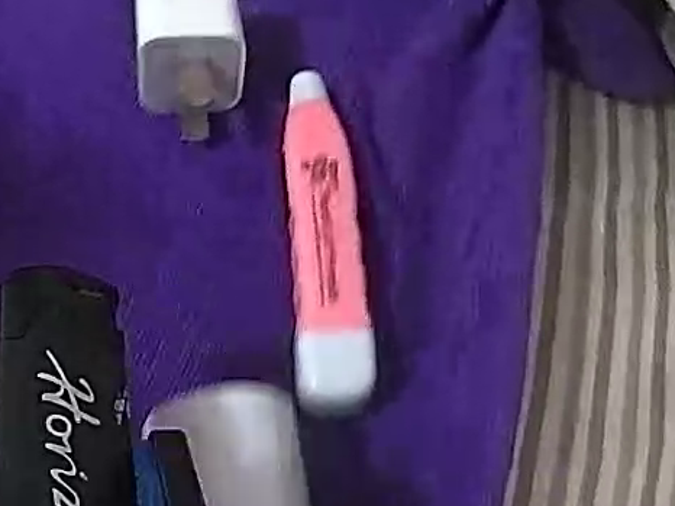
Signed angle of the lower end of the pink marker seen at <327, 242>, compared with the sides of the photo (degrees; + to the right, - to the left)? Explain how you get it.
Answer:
Ends: lower <335, 415>; upper <311, 70>
Result: 4
